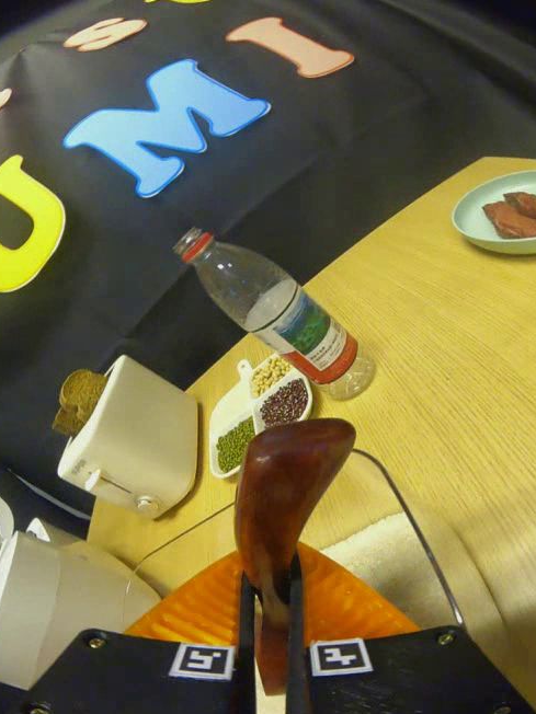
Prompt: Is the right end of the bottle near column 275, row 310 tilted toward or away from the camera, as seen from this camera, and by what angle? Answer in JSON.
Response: {"direction": "away", "degrees": 15}

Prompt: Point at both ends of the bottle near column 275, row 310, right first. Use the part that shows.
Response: column 362, row 390 and column 184, row 235

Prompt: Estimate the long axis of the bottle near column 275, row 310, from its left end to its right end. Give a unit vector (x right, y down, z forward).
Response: (0.69, 0.65, 0.31)

